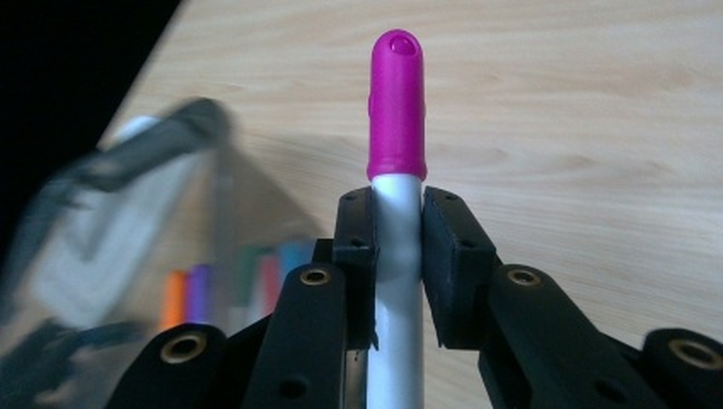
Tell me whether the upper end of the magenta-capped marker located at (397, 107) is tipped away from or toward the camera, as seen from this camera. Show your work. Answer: Ends: upper (394, 30); lower (400, 178)
Axis, lower to upper (right, down, forward): (-0.02, -0.99, 0.15)
Result: away from the camera
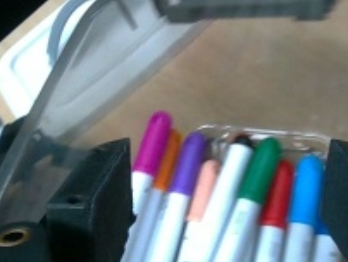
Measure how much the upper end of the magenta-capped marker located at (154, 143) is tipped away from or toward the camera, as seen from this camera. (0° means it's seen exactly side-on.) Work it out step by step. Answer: Ends: upper (165, 111); lower (143, 174)
Axis, lower to upper (right, down, forward): (0.30, -0.89, 0.35)
Result: away from the camera by 18 degrees
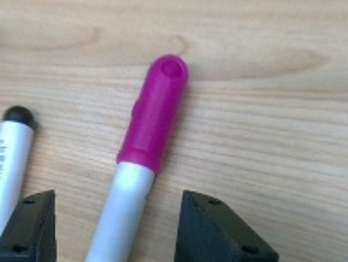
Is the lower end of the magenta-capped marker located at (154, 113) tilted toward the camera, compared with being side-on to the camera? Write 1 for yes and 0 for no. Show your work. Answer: Ends: lower (136, 167); upper (174, 56)
Axis, upper to lower (right, down, forward): (-0.28, 0.89, -0.37)
Result: 1
